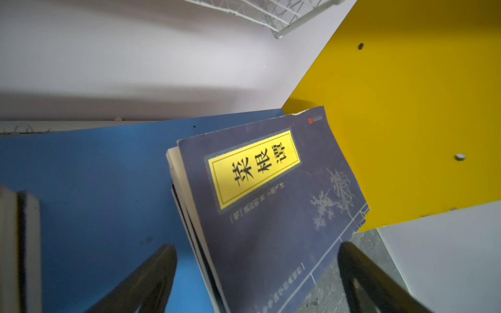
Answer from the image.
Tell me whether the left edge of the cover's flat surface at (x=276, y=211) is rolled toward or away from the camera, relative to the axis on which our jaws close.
toward the camera
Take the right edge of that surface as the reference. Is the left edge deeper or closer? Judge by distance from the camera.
closer
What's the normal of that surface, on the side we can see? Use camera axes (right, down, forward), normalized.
(0.54, -0.27, -0.80)
